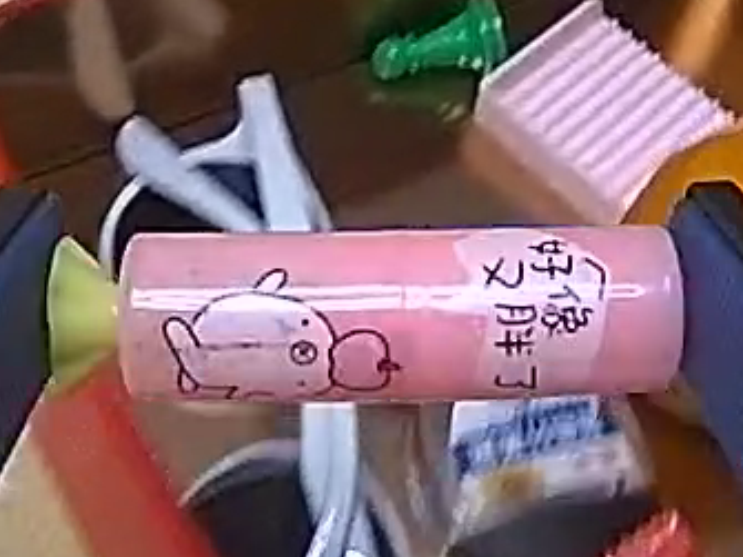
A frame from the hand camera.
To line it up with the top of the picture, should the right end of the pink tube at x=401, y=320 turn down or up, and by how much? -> turn it 1 deg down
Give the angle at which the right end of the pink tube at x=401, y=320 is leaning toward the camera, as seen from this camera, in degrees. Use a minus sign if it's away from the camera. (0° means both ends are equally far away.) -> 1
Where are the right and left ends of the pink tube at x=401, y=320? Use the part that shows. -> x=683, y=311 and x=118, y=319
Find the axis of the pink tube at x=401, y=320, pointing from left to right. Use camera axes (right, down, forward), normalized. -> x=1.00, y=-0.01, z=-0.03
